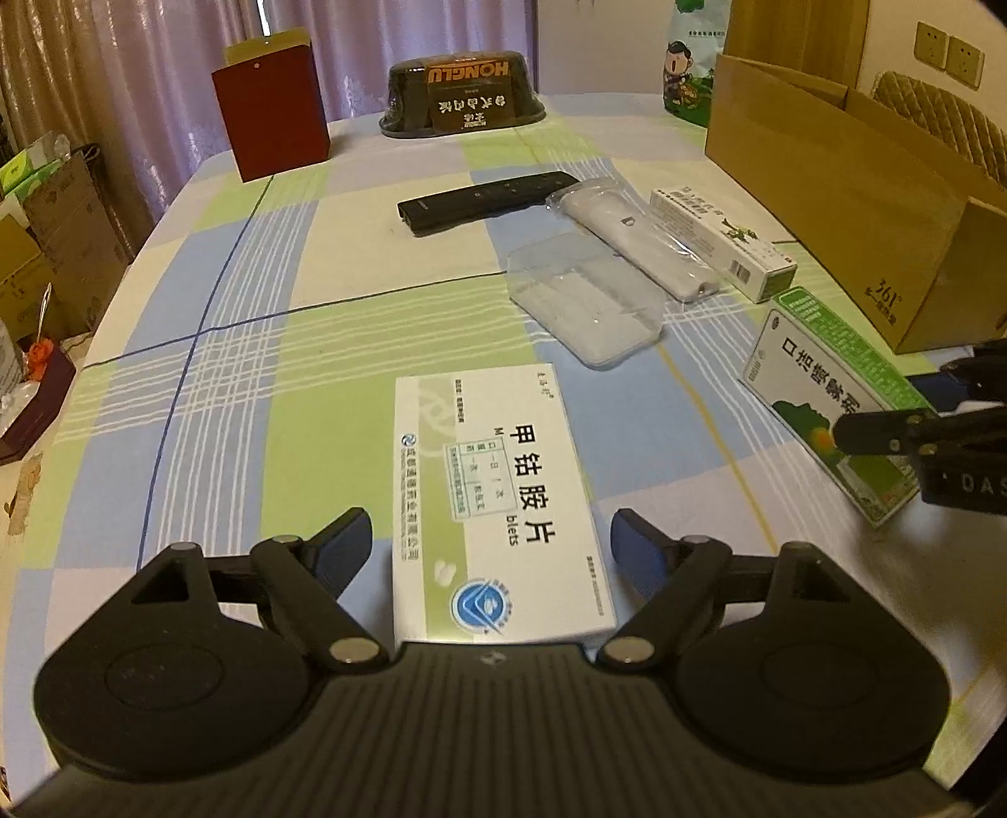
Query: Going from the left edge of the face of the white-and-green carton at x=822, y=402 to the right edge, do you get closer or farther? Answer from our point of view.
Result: closer
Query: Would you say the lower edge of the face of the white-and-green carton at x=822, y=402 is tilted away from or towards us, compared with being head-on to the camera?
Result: away from us
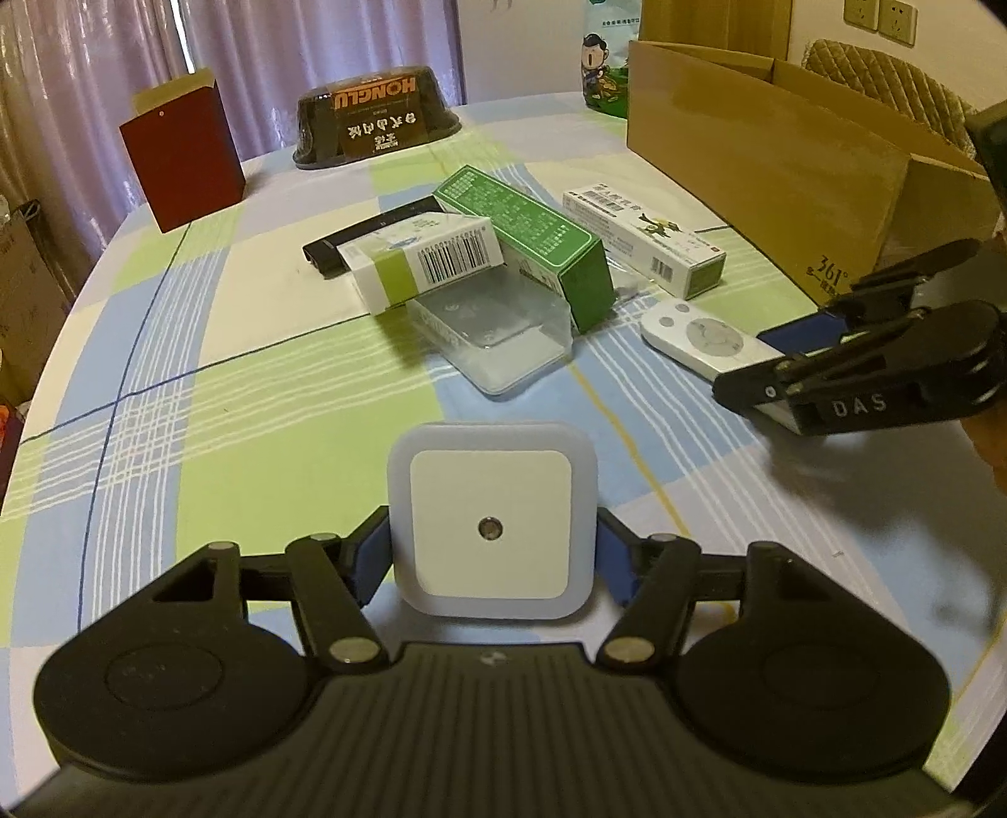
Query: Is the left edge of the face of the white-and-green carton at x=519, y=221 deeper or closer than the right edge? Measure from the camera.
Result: deeper
